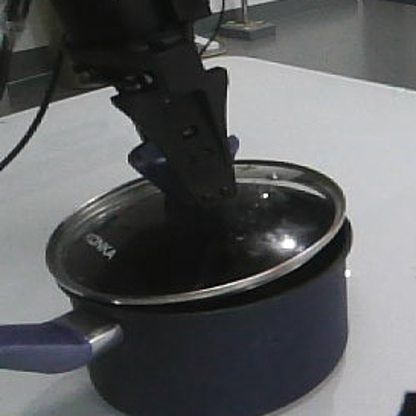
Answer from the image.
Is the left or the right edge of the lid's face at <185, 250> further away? the left edge
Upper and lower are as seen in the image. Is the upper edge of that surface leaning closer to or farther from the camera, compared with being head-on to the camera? farther from the camera
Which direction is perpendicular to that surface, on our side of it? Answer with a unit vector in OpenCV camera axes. [-0.18, -0.86, -0.47]
